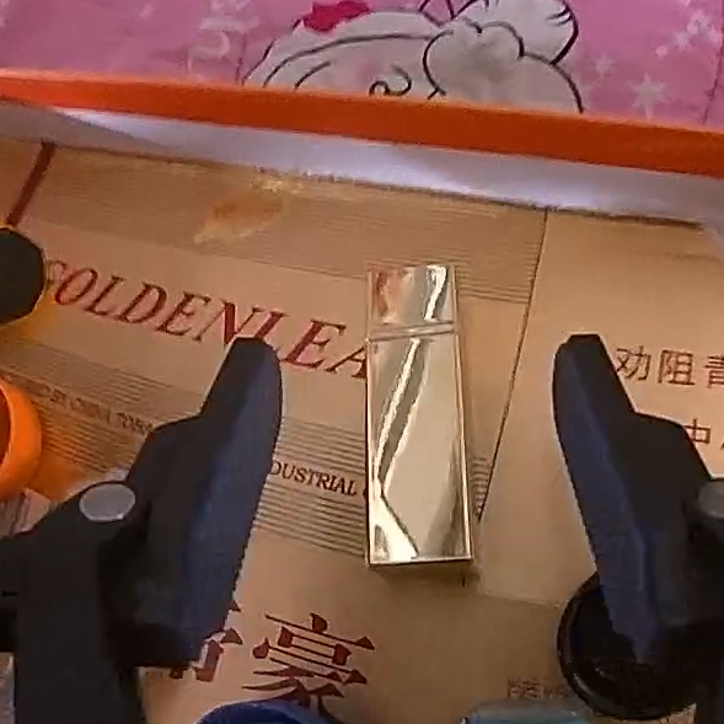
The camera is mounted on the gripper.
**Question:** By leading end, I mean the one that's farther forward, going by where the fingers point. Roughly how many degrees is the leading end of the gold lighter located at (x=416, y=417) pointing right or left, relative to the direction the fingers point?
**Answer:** left by 1 degree

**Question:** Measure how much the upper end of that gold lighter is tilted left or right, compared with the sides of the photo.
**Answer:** left by 1 degree

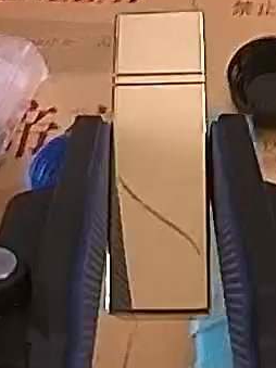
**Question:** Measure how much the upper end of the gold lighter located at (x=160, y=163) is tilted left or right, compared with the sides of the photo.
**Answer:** 0 degrees

